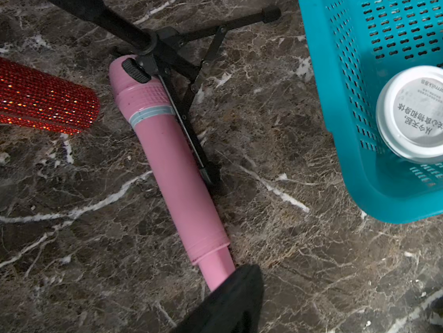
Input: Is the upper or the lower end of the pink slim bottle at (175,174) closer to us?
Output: Lower.
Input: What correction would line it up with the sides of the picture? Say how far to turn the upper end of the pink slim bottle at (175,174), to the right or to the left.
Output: Turn it right by 24 degrees.
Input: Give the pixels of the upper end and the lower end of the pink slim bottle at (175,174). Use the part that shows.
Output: (123,56) and (224,283)
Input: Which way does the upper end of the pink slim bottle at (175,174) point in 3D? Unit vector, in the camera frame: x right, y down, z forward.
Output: [-0.41, -0.88, 0.25]
